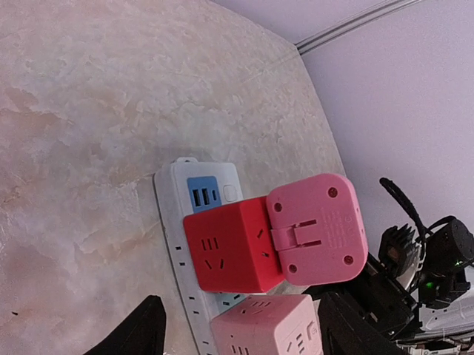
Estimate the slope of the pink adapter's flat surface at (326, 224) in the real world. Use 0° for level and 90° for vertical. 85 deg
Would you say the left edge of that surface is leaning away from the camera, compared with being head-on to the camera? Yes
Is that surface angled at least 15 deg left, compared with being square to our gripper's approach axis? Yes
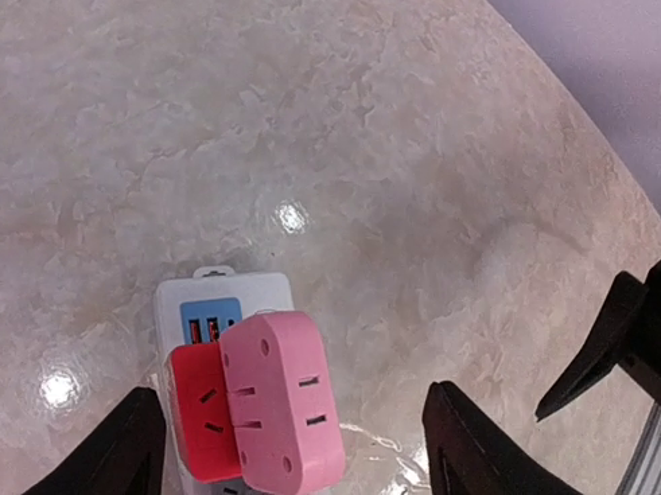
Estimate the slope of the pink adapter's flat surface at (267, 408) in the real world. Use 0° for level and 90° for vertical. 75 deg
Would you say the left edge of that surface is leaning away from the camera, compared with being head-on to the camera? Yes
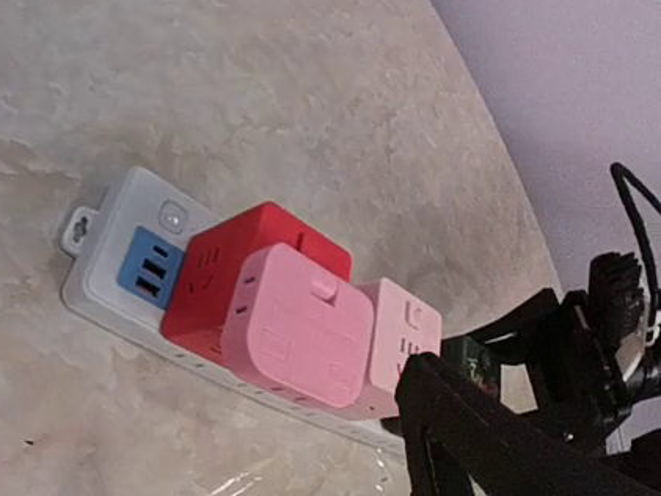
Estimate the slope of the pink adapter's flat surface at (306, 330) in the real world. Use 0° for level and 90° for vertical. 6 deg
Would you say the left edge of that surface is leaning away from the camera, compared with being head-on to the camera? No
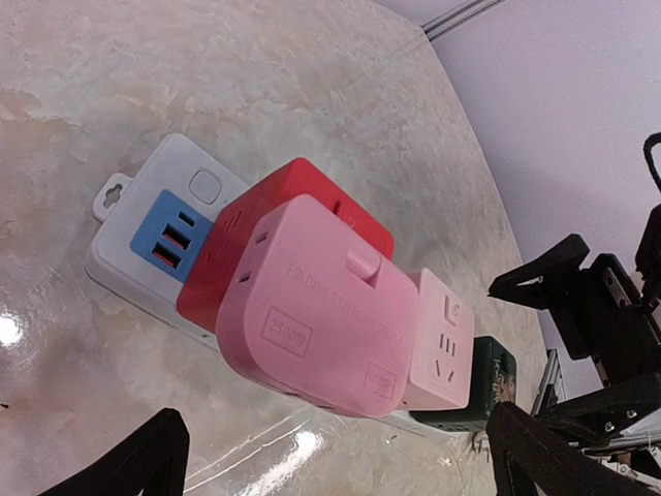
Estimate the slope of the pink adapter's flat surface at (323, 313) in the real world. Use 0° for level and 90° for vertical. 3 deg
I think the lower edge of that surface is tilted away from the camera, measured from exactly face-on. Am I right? No
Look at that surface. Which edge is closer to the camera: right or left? Left
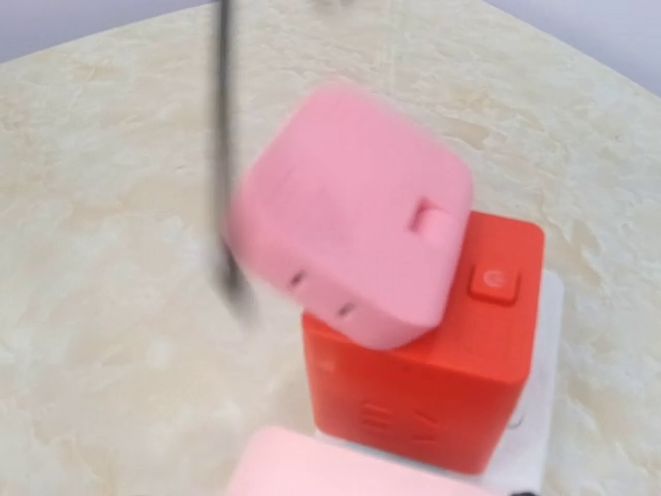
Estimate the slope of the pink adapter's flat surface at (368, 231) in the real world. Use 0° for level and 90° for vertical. 27 deg
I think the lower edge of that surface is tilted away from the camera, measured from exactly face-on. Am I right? No
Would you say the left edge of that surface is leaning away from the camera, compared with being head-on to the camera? No
